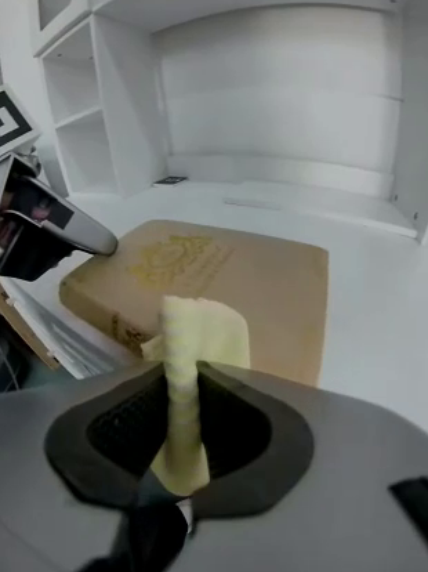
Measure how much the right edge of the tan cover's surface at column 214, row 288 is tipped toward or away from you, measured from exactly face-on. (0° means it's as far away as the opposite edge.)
2 degrees toward

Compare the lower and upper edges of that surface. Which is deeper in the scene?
Upper

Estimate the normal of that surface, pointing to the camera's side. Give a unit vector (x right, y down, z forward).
x=-0.03, y=-0.73, z=-0.68

